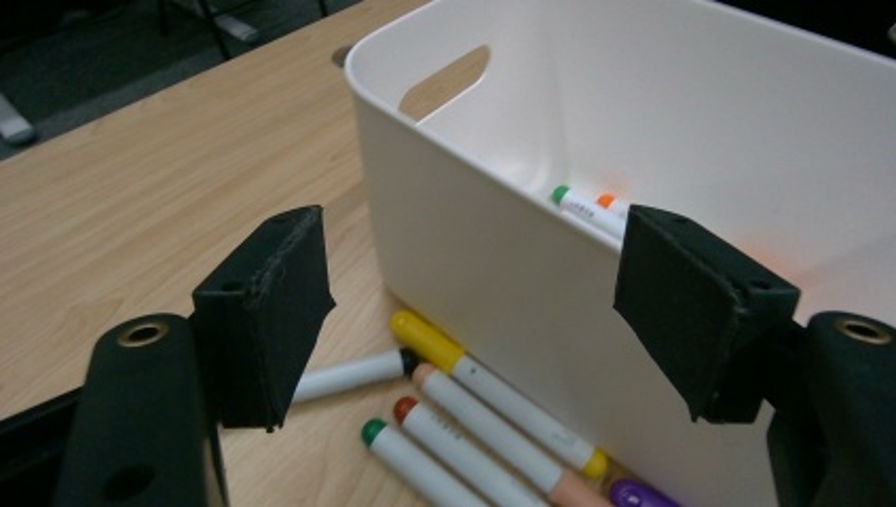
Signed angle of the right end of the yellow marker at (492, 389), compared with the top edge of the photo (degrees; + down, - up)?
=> 37
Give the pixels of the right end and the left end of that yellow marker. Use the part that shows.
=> (604, 473) and (394, 315)
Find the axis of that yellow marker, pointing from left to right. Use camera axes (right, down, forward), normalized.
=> (0.78, 0.52, -0.34)
